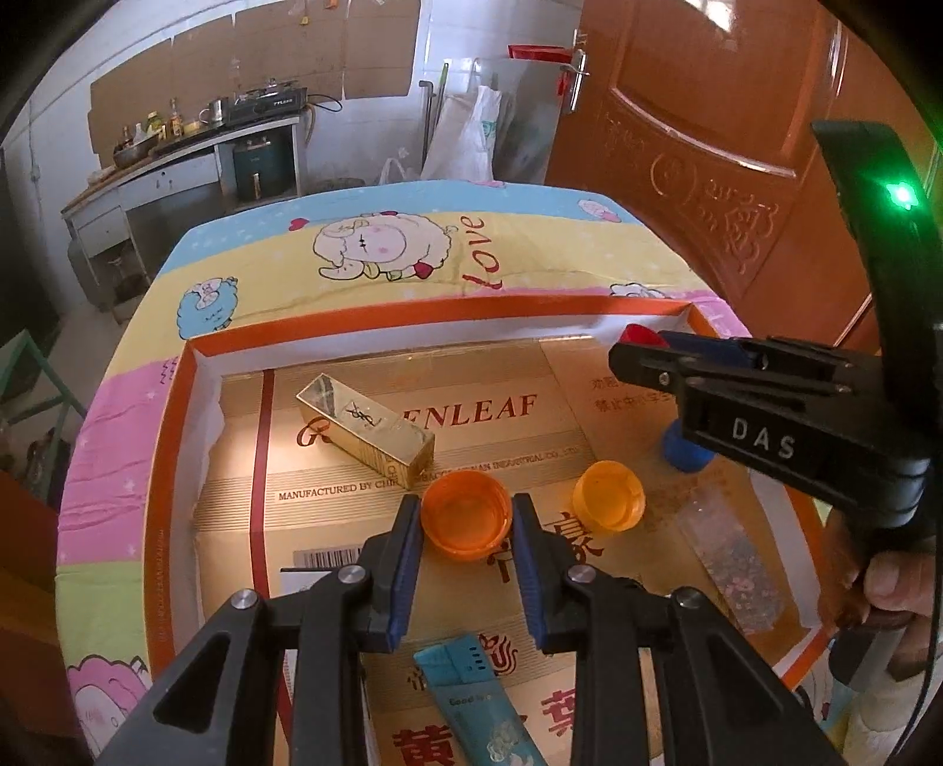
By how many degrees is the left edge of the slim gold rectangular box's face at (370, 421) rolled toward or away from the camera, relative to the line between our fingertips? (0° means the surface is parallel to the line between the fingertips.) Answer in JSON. {"direction": "toward", "degrees": 5}
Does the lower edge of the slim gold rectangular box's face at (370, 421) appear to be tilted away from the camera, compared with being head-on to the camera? No.
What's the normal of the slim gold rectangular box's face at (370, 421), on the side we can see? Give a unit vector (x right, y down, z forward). [0.11, -0.67, -0.74]
